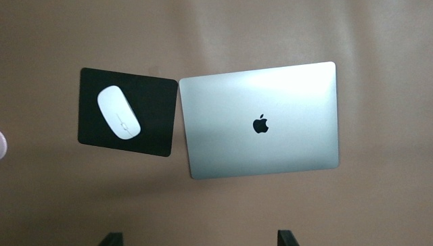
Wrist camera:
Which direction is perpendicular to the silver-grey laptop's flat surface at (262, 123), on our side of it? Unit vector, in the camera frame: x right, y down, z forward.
(-0.08, 0.12, -0.99)

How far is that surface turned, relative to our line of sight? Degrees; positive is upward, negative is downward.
-7

